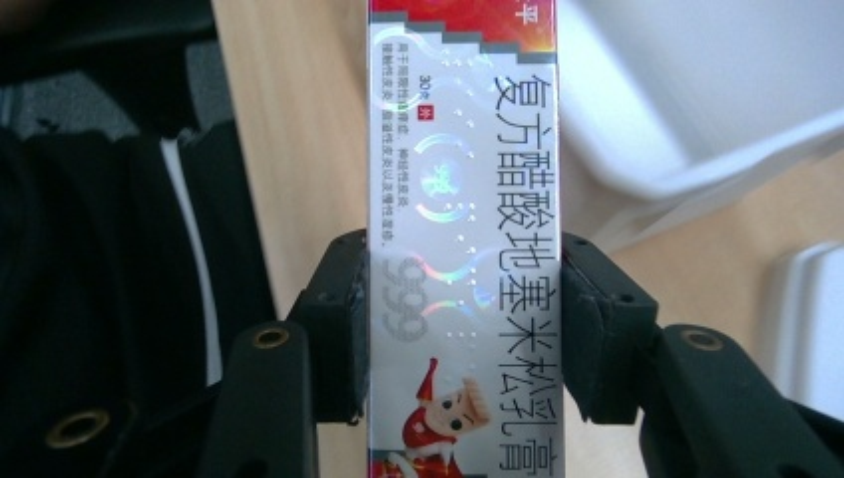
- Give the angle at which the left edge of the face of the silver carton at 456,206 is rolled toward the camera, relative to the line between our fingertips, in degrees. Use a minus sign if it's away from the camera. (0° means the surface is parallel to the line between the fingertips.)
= -3
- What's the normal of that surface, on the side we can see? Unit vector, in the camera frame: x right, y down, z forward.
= (-0.04, -0.05, -1.00)
